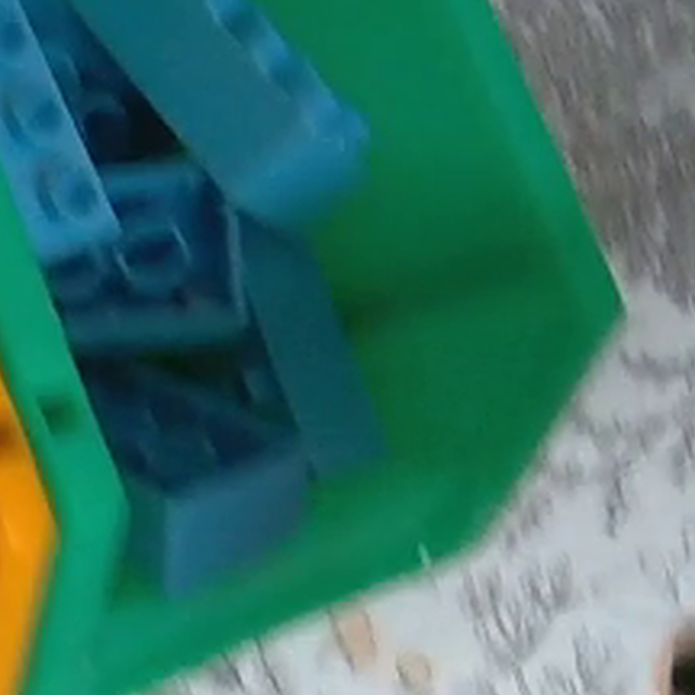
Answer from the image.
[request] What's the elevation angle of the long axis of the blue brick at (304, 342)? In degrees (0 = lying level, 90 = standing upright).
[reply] 0°
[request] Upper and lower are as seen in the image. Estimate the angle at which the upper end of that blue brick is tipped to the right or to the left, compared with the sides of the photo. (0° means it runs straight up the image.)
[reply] 21° to the left
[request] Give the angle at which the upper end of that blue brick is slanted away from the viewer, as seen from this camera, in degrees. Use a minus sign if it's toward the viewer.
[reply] 1
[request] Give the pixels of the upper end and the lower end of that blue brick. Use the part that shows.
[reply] (256, 215) and (352, 471)
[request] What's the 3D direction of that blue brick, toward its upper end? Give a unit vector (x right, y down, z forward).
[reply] (-0.34, -0.94, 0.00)
